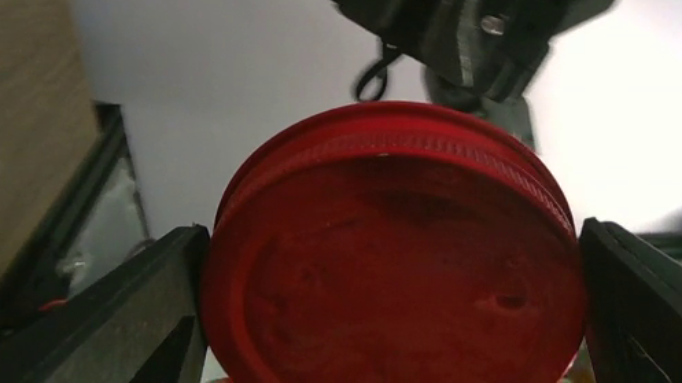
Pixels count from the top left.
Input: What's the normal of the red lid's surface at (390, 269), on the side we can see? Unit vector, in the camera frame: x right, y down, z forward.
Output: (-0.09, 0.50, -0.86)
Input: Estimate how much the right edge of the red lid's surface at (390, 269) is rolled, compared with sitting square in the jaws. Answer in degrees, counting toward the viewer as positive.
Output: 0
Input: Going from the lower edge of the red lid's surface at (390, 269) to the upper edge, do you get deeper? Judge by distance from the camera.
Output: No
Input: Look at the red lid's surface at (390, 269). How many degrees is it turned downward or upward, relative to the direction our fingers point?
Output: Up by 9°
